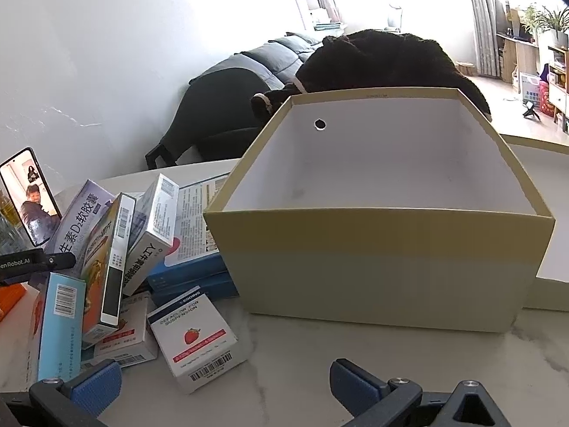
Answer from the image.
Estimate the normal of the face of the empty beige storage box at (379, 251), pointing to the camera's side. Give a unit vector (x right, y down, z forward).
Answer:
[-0.23, 0.59, -0.78]
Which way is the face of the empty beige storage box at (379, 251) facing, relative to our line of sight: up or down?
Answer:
down
